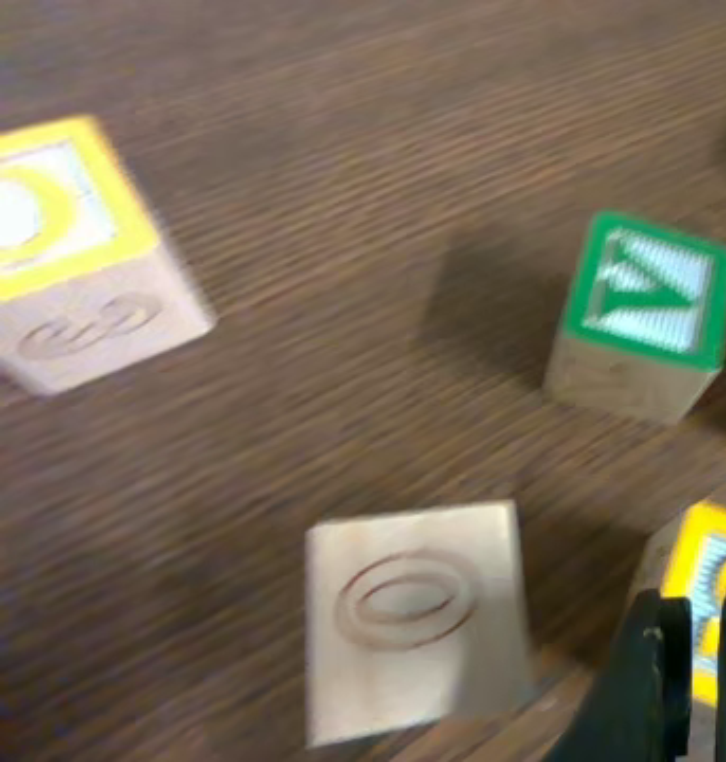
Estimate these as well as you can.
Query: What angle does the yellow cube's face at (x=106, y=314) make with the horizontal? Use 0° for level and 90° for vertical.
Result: 89°
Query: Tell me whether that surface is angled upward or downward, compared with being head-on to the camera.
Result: down
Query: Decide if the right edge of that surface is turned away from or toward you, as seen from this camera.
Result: away
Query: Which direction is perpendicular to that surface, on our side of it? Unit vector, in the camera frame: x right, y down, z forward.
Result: [0.46, 0.79, -0.40]
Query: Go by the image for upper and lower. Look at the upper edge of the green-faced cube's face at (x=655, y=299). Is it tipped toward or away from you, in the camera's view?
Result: away
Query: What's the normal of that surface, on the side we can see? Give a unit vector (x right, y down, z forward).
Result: [-0.14, -0.37, -0.92]
